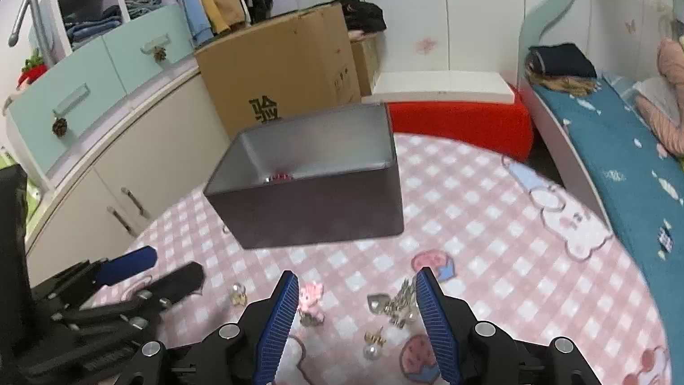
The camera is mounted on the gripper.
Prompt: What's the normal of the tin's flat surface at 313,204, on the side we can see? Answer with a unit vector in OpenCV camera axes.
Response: [-0.05, 0.68, -0.74]

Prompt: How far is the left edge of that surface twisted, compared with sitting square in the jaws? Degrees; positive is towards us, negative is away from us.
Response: -1

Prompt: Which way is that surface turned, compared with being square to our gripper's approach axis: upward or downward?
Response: downward

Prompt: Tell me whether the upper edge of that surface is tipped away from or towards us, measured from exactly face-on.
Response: towards us

